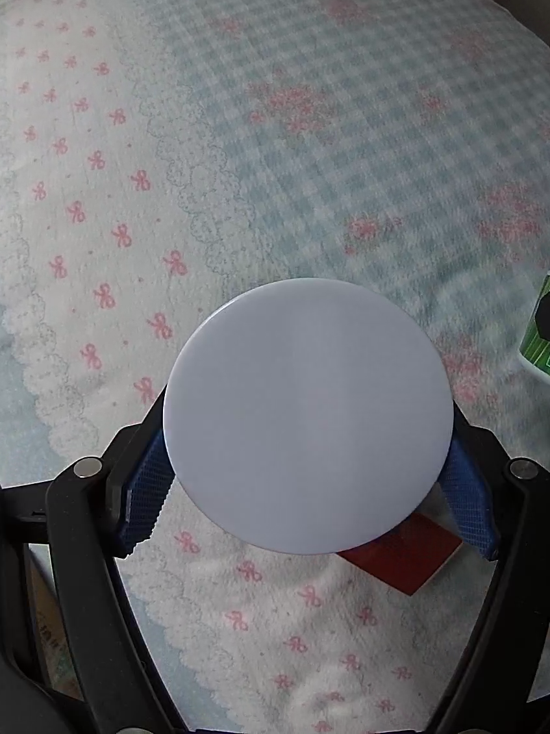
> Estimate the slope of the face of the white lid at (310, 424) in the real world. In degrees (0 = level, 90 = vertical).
5°
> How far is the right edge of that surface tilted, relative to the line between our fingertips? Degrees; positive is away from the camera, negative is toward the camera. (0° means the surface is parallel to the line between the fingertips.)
2
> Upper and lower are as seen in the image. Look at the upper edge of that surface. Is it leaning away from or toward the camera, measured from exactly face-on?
toward
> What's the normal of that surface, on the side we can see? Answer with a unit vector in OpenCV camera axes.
[-0.03, 0.07, -1.00]
